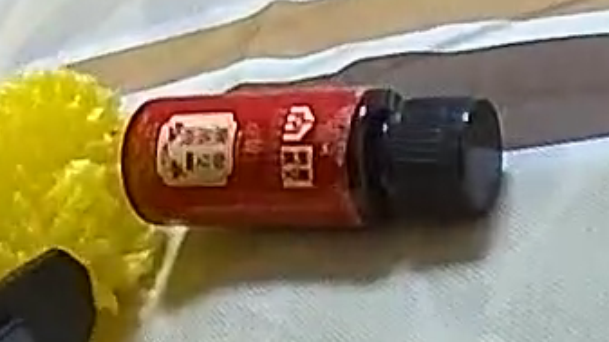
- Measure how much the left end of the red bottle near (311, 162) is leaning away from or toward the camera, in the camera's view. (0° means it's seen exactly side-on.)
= away by 24°
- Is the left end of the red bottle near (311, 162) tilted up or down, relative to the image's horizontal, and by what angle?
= up by 1°
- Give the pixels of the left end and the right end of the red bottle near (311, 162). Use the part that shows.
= (121, 160) and (504, 166)
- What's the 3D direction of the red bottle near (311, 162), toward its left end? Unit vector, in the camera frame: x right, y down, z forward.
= [-0.91, -0.02, 0.41]
